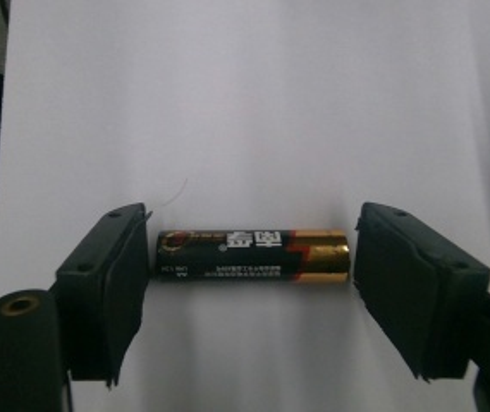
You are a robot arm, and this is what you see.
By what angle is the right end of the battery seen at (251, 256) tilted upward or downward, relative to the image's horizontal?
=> Down by 1°.
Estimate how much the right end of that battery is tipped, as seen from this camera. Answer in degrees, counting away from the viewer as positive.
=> 5
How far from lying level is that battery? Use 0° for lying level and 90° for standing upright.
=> 0°.
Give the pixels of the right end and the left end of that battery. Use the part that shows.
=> (349, 257) and (156, 255)
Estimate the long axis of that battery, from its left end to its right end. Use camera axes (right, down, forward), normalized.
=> x=1.00, y=0.01, z=0.06
